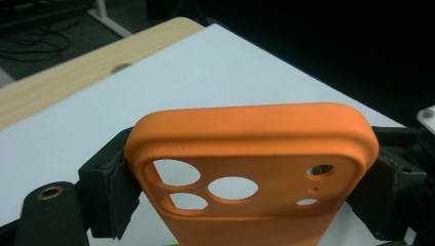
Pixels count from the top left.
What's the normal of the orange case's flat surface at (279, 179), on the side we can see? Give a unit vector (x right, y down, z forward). [-0.05, 0.68, -0.73]
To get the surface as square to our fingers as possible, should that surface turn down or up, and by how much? turn it 25° up
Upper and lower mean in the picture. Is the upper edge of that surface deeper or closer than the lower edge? closer
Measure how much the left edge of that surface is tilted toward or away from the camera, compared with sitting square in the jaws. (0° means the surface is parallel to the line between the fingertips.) 3° away
